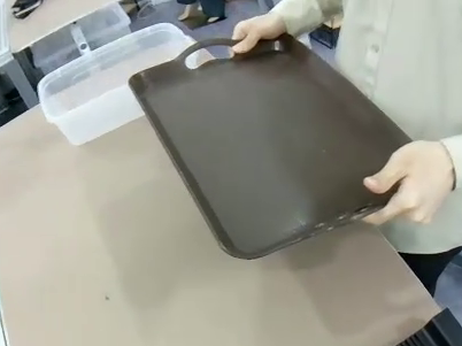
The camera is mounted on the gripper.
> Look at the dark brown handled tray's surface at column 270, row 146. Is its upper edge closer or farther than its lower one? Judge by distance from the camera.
Farther.
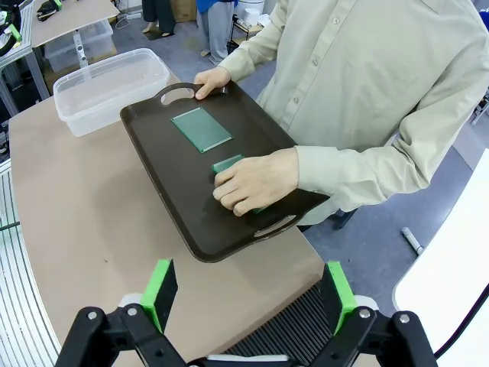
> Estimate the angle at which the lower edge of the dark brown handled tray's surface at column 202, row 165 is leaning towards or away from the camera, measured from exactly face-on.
38 degrees towards the camera.
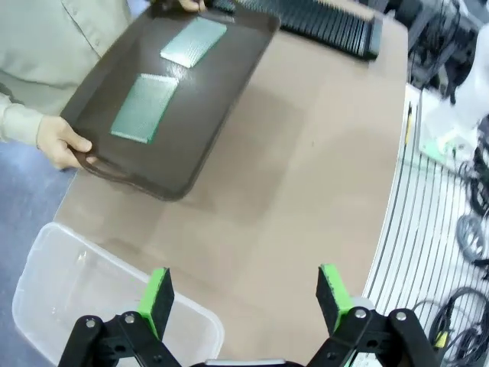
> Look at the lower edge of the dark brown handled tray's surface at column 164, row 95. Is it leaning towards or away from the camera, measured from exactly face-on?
Towards the camera.
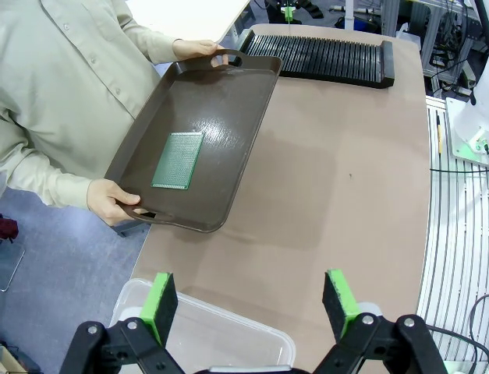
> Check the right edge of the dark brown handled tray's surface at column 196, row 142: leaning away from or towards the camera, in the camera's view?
Towards the camera.
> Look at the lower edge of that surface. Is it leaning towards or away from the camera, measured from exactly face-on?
Towards the camera.
